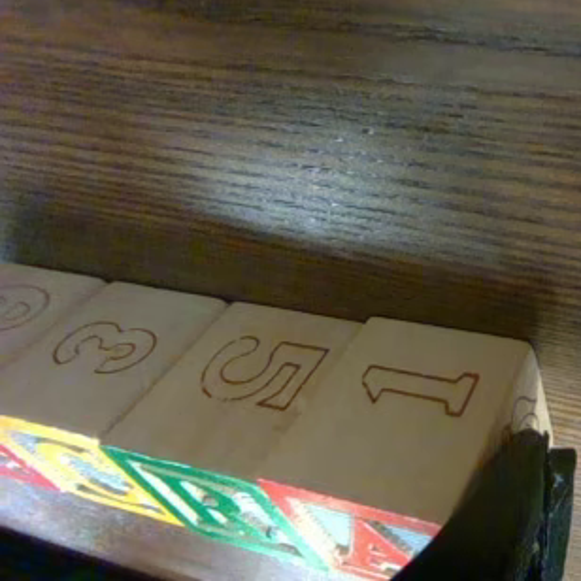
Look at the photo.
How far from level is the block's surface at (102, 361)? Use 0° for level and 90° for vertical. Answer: 89 degrees
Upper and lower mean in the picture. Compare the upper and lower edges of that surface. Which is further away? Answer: the upper edge
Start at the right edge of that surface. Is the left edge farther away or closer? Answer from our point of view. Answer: farther away
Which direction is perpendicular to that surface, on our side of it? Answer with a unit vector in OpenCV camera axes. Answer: x=-0.34, y=-0.71, z=-0.62
